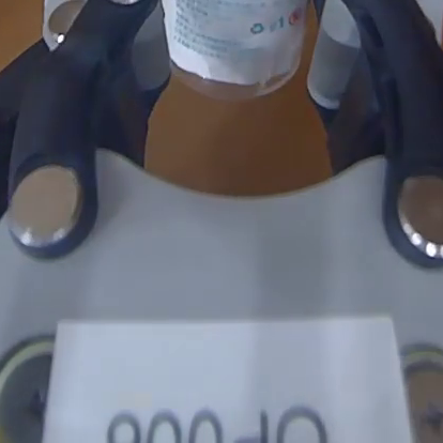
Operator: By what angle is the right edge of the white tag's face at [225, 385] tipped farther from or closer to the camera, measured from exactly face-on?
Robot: closer to the camera by 1°
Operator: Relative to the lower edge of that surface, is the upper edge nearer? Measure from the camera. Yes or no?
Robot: no
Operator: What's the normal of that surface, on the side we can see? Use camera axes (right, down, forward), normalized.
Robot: (-0.03, -0.37, -0.93)
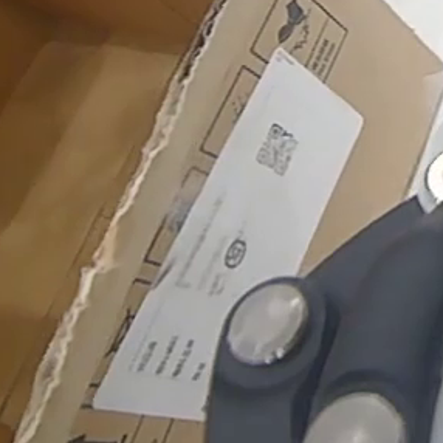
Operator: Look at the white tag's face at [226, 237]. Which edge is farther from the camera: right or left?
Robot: the right edge
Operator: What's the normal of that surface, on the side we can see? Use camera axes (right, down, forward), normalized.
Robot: (0.73, 0.29, -0.61)
